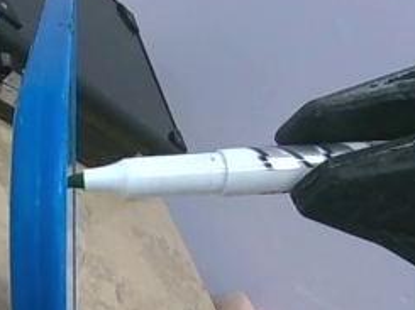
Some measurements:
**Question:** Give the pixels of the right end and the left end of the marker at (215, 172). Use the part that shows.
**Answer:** (371, 156) and (70, 188)

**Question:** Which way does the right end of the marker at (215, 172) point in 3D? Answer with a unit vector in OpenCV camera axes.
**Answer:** x=0.94, y=-0.08, z=0.32

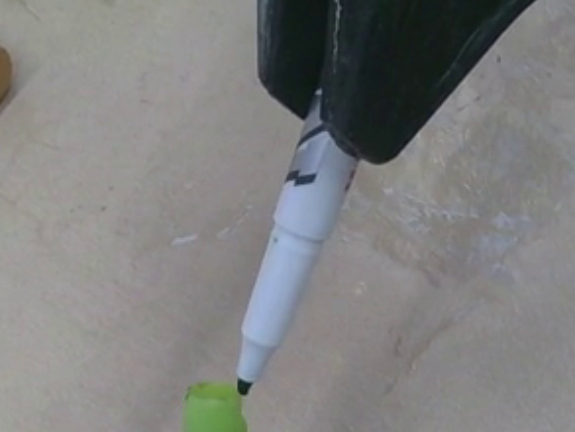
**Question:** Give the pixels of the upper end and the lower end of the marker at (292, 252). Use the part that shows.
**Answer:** (343, 103) and (242, 393)

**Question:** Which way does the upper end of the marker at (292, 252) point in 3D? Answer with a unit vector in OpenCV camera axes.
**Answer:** x=0.30, y=-0.89, z=-0.33

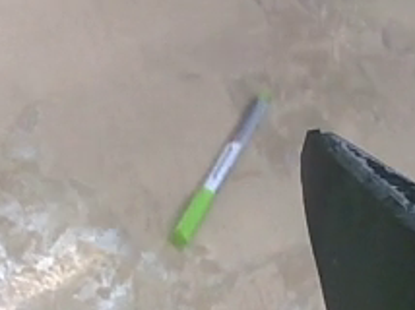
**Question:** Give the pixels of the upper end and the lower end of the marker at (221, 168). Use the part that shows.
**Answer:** (267, 93) and (174, 245)

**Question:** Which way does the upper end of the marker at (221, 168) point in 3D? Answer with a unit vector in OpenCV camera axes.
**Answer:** x=0.42, y=-0.64, z=0.64

